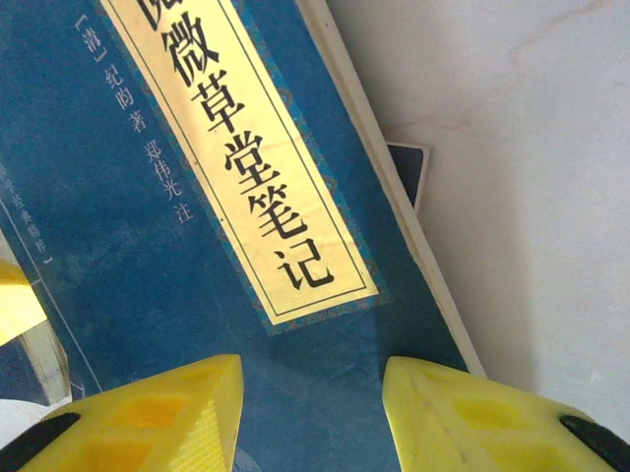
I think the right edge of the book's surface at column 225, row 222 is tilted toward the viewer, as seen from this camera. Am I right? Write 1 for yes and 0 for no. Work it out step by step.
Normal (right, down, forward): [-0.40, 0.28, -0.87]
Result: 1
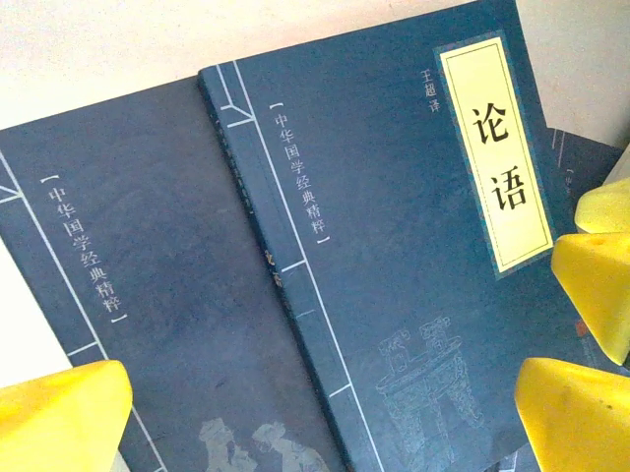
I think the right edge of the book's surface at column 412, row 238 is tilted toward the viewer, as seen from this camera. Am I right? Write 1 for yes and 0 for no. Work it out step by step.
Normal (right, down, forward): [0.32, 0.07, -0.95]
Result: 0
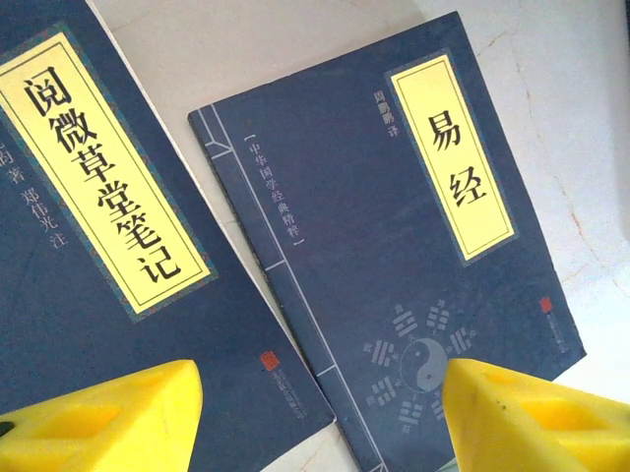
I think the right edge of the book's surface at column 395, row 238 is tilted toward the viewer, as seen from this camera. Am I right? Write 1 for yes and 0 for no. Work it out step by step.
Normal (right, down, forward): [0.26, -0.03, -0.97]
Result: 0
